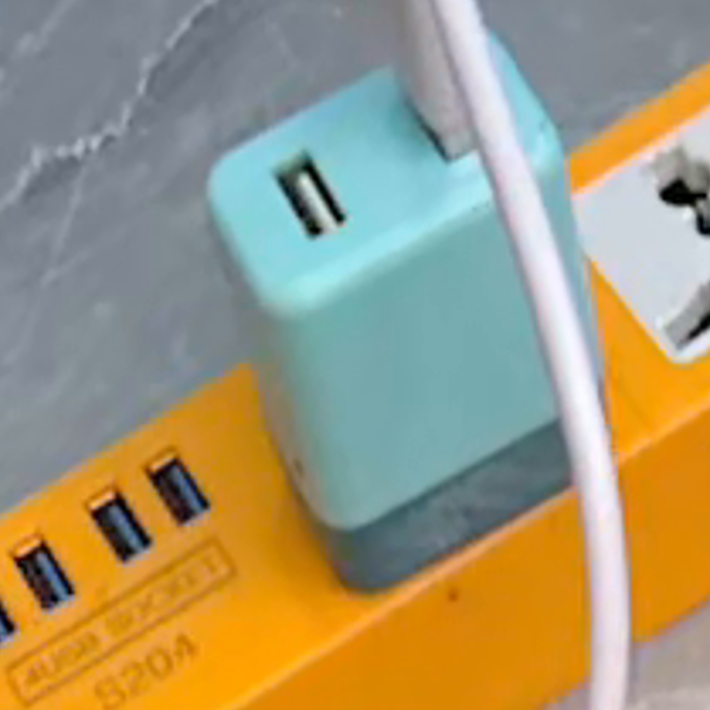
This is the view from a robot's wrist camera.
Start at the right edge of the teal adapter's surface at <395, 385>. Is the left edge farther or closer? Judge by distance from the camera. Closer.
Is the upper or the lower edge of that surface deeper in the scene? The lower edge.
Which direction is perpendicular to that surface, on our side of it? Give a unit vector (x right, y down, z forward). x=0.36, y=0.57, z=-0.74
